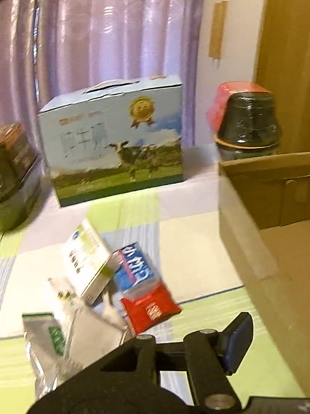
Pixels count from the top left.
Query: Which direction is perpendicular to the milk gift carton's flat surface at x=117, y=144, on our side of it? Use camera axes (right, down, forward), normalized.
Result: x=0.07, y=0.55, z=-0.83
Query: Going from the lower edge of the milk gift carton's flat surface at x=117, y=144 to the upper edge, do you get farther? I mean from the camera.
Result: No.
